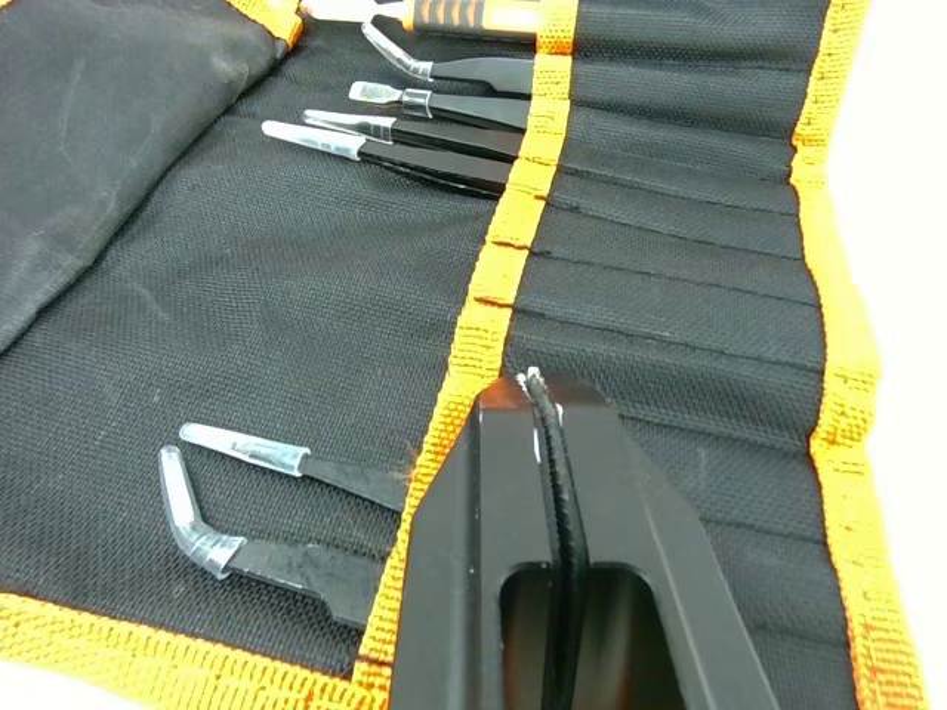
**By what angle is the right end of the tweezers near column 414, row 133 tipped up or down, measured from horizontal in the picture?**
down by 9°

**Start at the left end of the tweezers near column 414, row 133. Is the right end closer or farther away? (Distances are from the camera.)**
closer

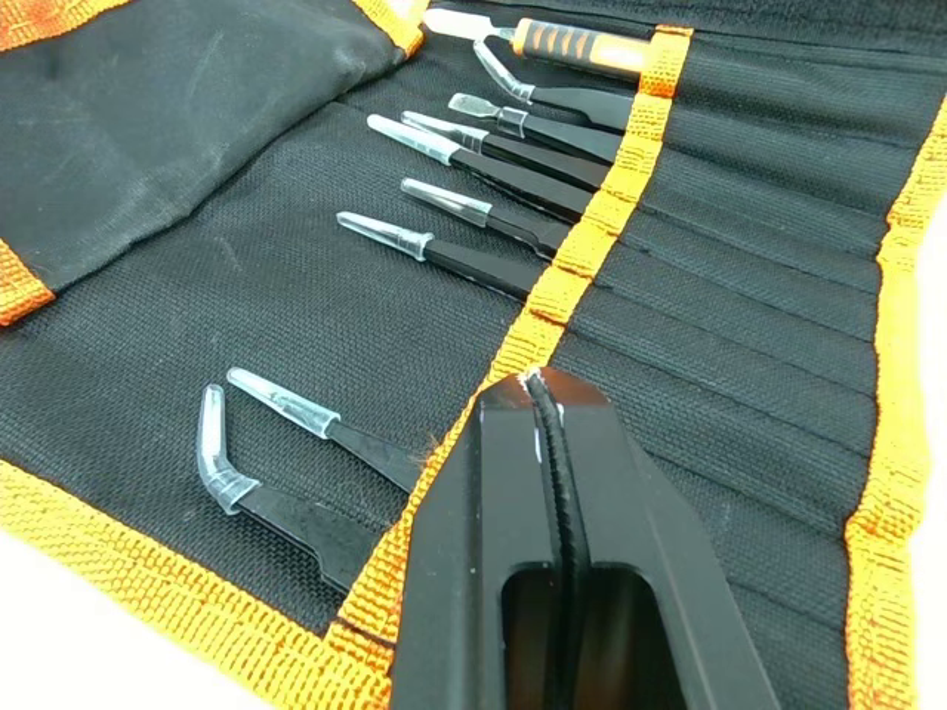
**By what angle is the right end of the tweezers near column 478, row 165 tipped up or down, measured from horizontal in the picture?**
down by 23°

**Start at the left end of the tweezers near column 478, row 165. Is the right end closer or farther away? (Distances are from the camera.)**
closer

